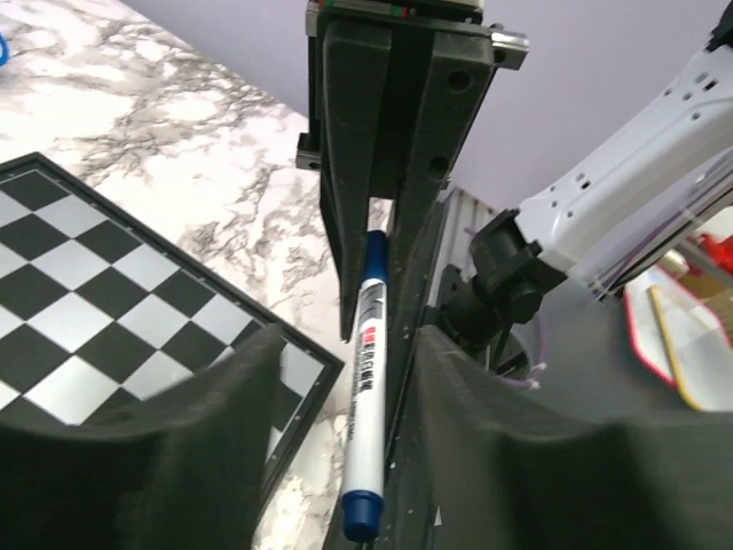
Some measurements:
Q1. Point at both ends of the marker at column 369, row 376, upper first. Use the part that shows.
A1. column 377, row 230 and column 360, row 542

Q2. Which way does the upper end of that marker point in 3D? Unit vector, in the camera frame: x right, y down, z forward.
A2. [0.04, -0.53, 0.85]

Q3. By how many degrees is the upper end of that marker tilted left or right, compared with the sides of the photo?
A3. 3 deg right

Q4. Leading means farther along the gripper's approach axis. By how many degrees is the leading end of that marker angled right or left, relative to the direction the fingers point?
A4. 2 deg right

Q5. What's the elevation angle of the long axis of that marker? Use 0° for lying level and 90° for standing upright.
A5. 11 deg

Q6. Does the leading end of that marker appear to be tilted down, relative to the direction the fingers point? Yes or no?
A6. yes

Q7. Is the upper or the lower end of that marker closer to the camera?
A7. lower

